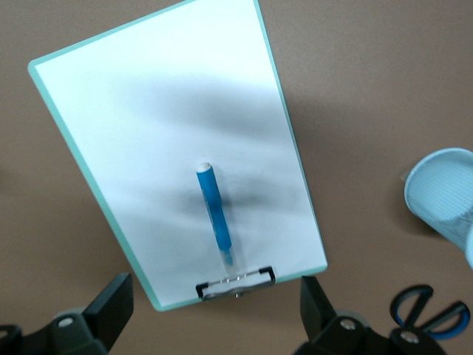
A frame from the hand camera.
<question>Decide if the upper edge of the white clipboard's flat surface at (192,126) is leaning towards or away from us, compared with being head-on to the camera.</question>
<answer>Towards.</answer>
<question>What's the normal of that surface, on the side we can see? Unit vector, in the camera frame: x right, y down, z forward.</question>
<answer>[-0.03, 0.32, -0.95]</answer>
